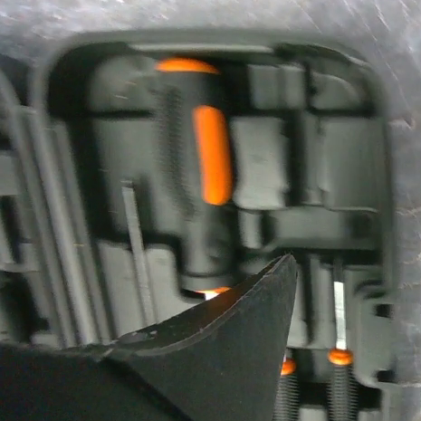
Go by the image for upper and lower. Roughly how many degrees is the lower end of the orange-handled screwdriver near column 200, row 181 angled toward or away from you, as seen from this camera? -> 11 deg away from me
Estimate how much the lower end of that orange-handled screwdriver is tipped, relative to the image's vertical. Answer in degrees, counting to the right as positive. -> 6
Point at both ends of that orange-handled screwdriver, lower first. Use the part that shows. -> column 212, row 296 and column 187, row 58
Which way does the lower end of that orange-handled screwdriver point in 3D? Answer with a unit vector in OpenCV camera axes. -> x=0.09, y=0.97, z=0.24
